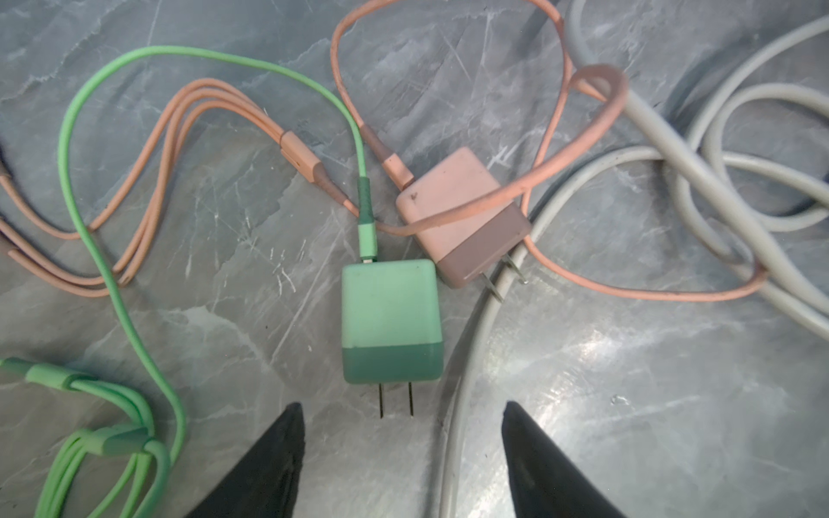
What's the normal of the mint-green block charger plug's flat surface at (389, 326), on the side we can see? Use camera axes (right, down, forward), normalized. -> [-0.02, -0.14, -0.99]
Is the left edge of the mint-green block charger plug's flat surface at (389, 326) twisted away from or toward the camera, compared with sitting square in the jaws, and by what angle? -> Away by 4°
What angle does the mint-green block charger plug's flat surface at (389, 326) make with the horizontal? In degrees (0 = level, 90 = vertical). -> 2°
